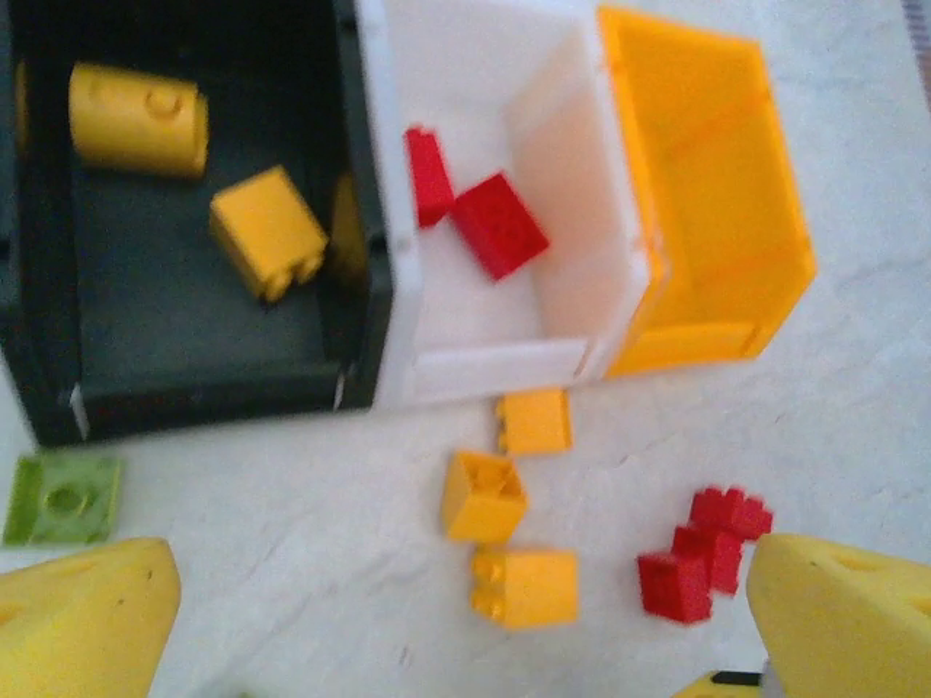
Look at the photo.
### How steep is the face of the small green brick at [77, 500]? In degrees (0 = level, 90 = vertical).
6 degrees.

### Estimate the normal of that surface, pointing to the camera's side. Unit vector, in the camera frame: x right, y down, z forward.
(0.41, -0.07, -0.91)

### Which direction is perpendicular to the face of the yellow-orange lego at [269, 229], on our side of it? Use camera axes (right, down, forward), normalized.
(0.41, -0.17, -0.90)

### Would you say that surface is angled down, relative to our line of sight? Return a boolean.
False

